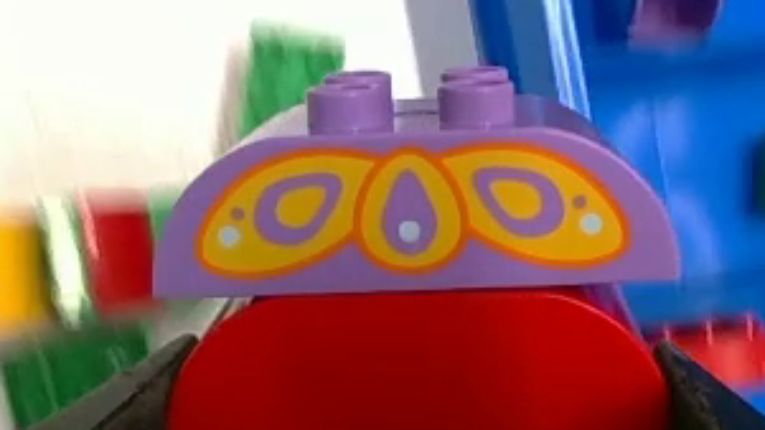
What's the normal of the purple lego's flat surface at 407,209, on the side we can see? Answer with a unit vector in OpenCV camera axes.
x=-0.11, y=0.23, z=-0.97
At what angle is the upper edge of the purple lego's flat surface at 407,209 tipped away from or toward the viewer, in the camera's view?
Toward the viewer by 13°
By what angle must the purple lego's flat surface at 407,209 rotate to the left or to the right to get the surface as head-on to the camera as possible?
Turn it to the right by 5°
